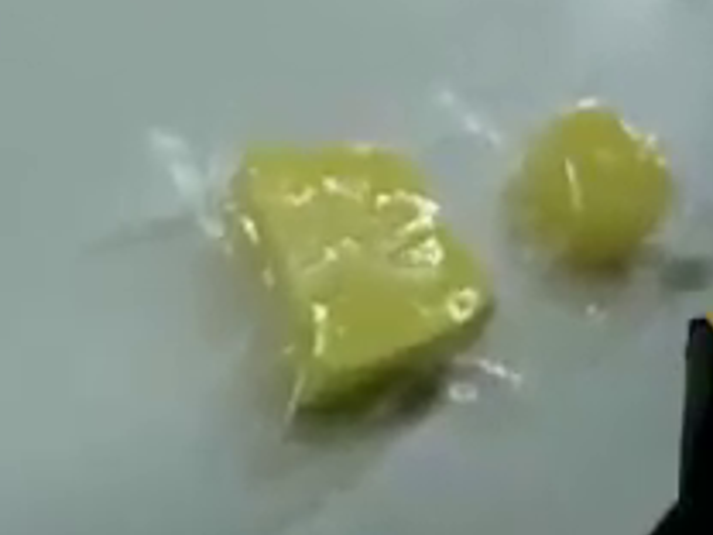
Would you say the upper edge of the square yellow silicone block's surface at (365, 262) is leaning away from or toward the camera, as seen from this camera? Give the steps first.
Normal (right, down, forward): x=0.41, y=-0.48, z=-0.78
Result: away from the camera
